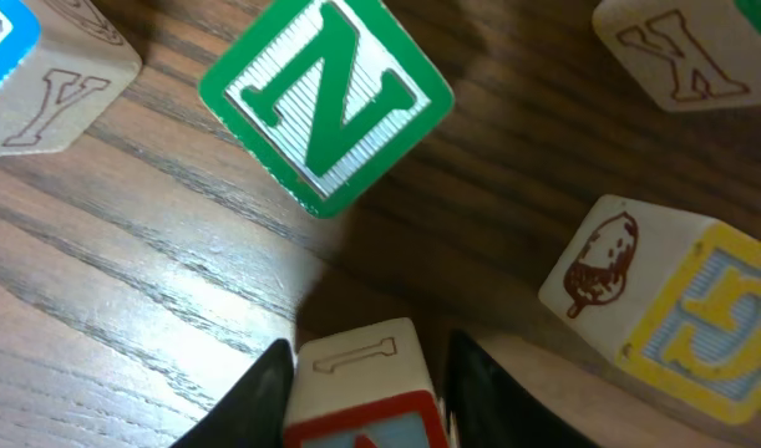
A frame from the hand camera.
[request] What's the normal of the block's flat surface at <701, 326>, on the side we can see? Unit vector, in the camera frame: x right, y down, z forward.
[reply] [0.06, 0.20, -0.98]
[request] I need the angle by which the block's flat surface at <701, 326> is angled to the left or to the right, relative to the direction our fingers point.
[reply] 1° right.
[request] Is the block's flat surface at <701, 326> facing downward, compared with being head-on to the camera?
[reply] Yes.
